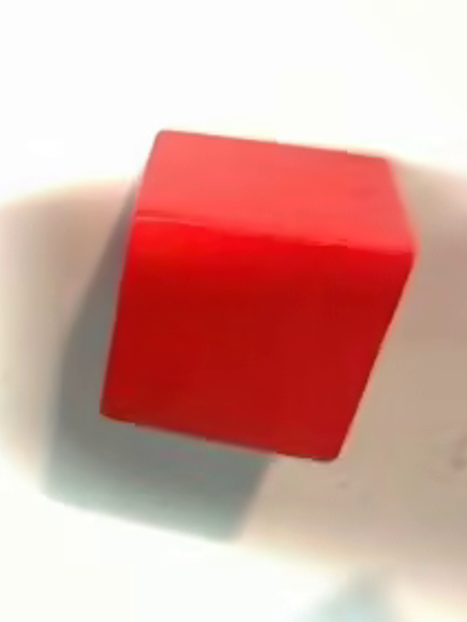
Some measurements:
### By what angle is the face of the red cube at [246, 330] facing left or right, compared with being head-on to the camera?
2 degrees left

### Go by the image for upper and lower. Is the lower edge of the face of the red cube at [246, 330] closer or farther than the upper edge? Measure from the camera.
Farther

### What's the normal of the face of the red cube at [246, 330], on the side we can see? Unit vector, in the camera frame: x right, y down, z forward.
(-0.04, 0.48, -0.88)

